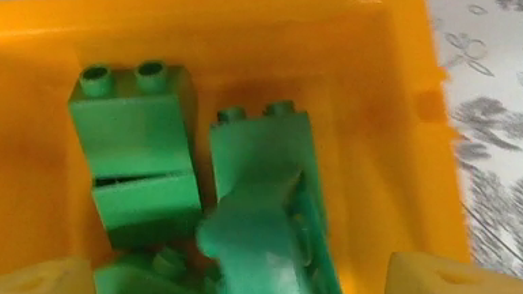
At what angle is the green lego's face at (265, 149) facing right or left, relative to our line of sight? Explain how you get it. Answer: Normal (right, down, forward): x=0.04, y=-0.09, z=-1.00
Result: Right by 3°
